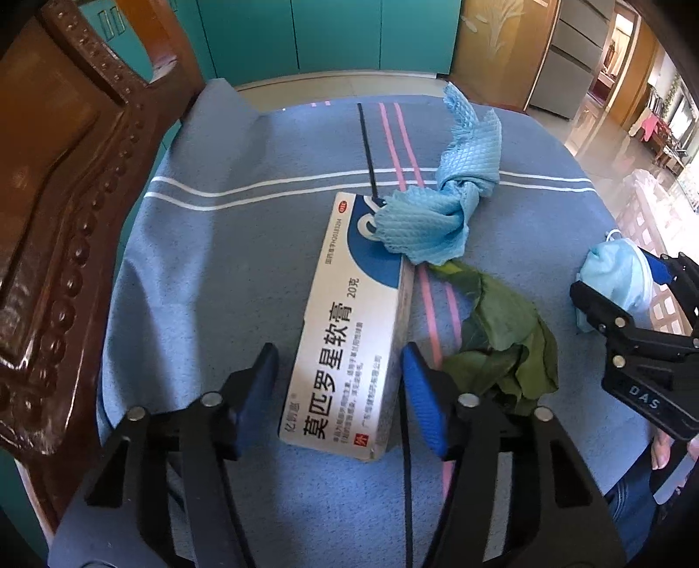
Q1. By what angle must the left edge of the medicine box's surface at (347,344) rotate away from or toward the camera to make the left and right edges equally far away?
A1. Turn it 4 degrees toward the camera

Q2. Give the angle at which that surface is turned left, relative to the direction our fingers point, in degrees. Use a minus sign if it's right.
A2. 9

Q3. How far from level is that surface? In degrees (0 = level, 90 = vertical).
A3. 3 degrees

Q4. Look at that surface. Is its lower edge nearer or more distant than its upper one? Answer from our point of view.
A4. Nearer

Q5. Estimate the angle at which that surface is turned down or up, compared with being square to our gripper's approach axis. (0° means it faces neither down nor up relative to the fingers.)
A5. 39 degrees up

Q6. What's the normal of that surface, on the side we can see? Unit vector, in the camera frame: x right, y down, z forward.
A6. x=-0.07, y=-0.39, z=-0.92

